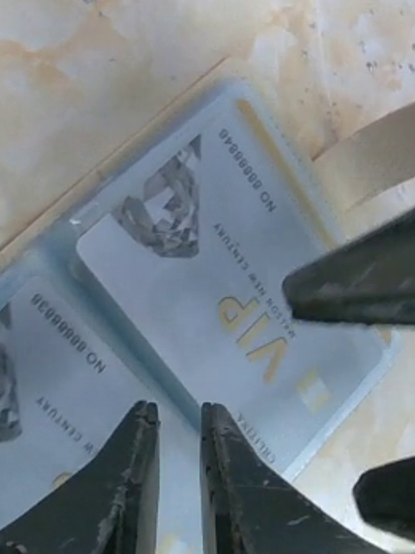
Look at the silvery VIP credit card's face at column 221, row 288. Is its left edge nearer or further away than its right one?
nearer
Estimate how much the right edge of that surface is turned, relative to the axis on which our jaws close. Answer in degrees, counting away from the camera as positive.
28
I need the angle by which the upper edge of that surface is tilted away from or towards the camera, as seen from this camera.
2° towards
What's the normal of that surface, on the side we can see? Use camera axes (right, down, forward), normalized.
(0.50, 0.02, -0.87)
